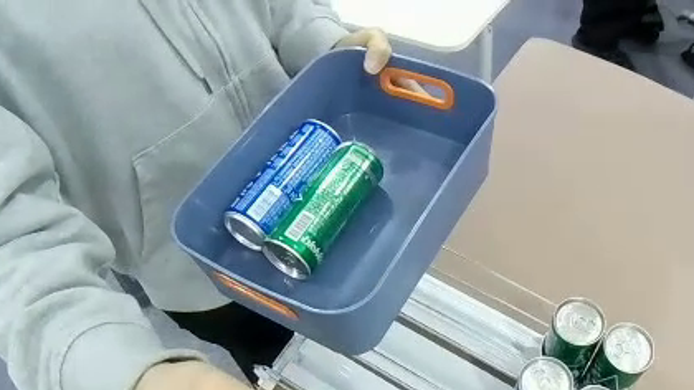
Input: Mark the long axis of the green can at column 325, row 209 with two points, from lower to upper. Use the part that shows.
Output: column 280, row 270 and column 370, row 149
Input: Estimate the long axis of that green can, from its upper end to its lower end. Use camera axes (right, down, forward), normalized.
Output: (-0.51, 0.71, -0.48)
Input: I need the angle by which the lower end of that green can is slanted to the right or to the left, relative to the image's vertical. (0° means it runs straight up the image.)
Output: 37 deg left.
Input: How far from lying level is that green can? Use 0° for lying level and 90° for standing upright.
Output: 0 deg.
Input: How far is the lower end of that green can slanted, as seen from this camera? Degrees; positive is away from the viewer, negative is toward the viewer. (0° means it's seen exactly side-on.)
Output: -27
